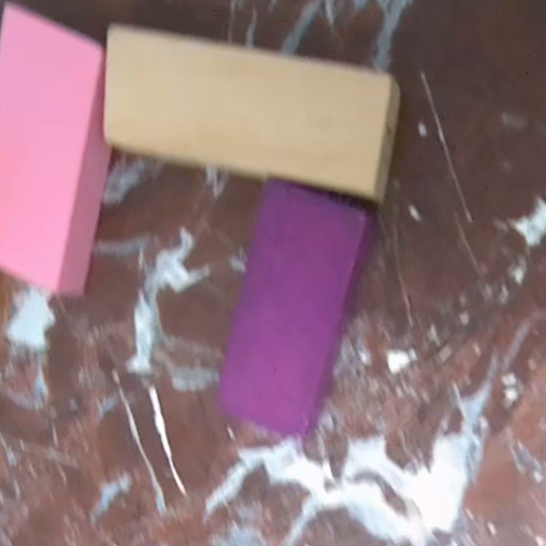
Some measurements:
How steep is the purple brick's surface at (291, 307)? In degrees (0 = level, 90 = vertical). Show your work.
Normal (right, down, forward): (-0.33, -0.04, -0.94)
Up: (-0.34, -0.04, -0.94)
Result: 1 deg
